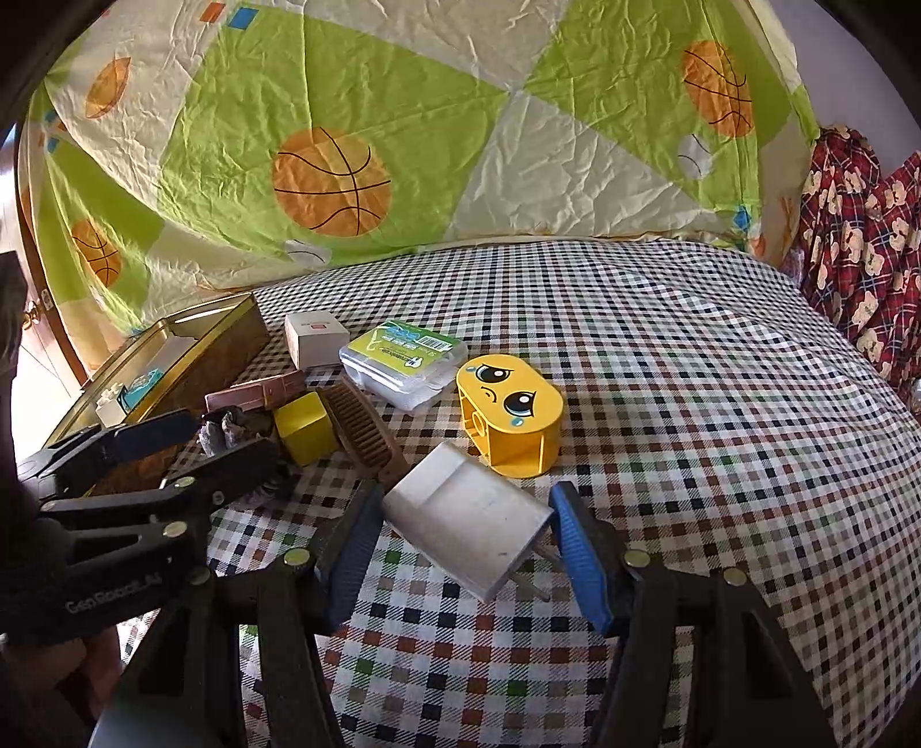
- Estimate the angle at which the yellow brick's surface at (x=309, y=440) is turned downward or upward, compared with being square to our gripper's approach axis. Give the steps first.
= Normal (right, down, forward): (0.47, 0.44, -0.76)
Fingers: (0.01, -0.19, 0.98)
Result: Down by 19°.
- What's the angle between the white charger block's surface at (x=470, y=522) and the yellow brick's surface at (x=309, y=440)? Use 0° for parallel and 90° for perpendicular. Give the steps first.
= Normal (right, down, forward): (-0.08, -0.71, -0.70)
Other normal: (0.47, 0.44, -0.76)
Result: 80°.
